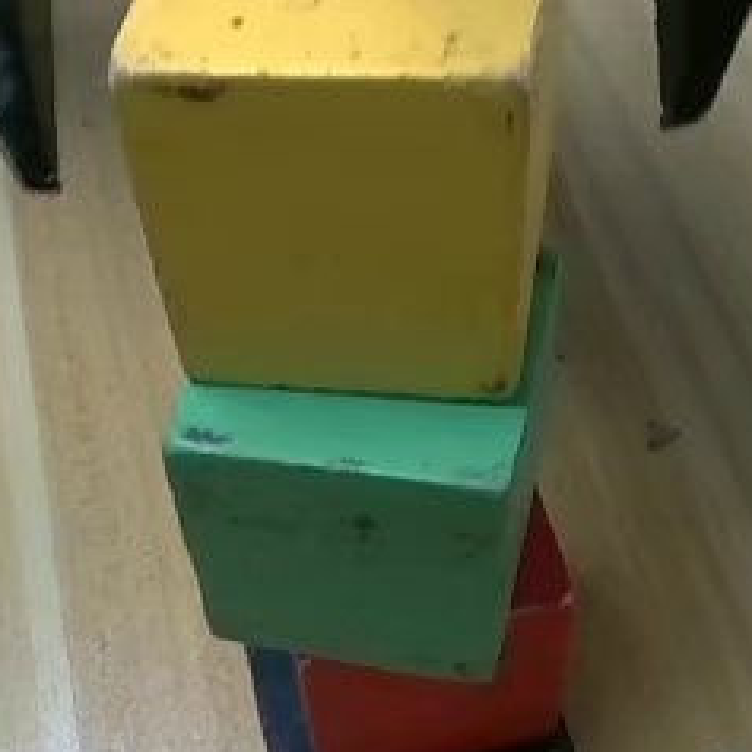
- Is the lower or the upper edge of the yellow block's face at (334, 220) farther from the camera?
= the lower edge
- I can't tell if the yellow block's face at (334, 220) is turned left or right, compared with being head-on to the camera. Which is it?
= left
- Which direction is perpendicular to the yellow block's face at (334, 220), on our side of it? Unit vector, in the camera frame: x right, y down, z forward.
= x=-0.13, y=0.69, z=-0.71
